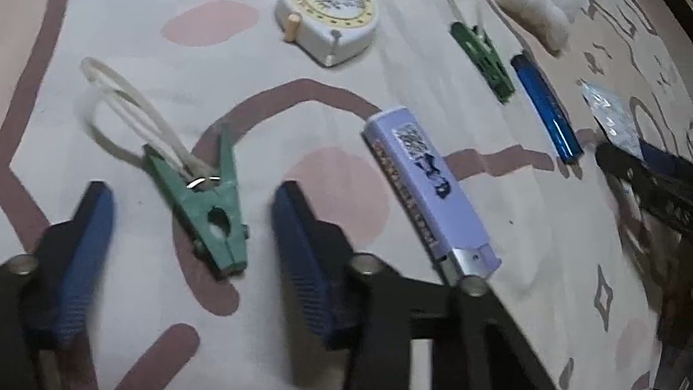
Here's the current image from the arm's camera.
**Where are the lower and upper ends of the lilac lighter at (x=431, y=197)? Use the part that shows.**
(x=475, y=286) and (x=380, y=109)

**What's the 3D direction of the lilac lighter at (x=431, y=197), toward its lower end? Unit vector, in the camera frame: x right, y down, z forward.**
(0.46, 0.87, -0.20)

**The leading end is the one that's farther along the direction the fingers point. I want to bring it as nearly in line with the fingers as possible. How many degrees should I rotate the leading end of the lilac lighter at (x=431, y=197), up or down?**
turn it down by 37°

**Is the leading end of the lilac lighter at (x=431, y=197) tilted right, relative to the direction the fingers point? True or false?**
false

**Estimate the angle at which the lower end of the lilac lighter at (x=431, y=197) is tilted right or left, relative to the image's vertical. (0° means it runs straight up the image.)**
right by 28°

